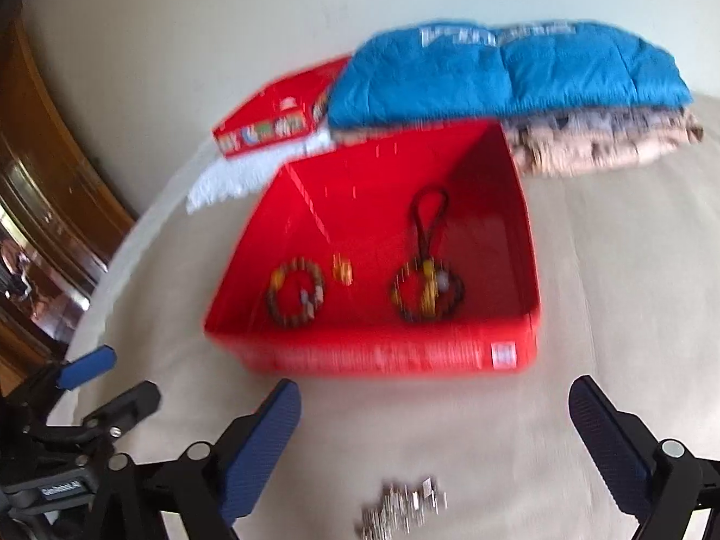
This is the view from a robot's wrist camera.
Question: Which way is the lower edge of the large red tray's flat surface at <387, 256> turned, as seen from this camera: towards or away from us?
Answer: Towards us.

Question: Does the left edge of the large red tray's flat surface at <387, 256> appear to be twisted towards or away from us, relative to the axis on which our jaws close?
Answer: Away from us.

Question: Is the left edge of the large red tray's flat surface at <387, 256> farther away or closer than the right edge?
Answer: Farther away.

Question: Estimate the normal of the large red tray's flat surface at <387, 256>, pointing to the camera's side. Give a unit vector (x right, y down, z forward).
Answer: x=-0.35, y=-0.61, z=-0.71

